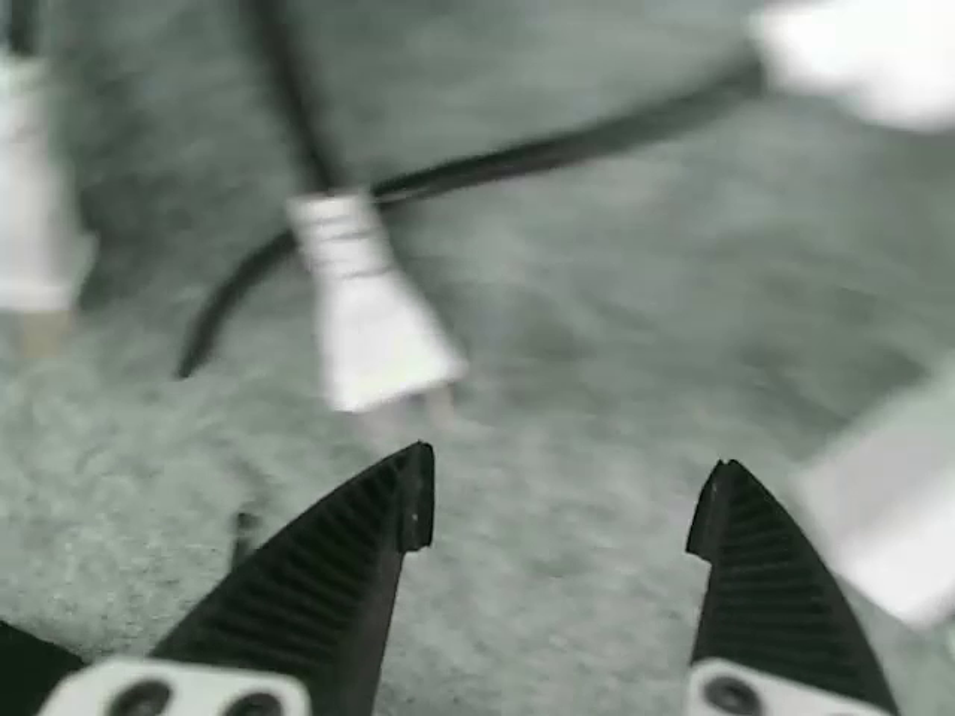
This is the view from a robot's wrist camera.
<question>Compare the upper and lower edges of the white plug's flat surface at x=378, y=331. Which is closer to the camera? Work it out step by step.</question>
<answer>Normal (right, down, forward): (0.08, 0.41, -0.91)
Result: upper</answer>
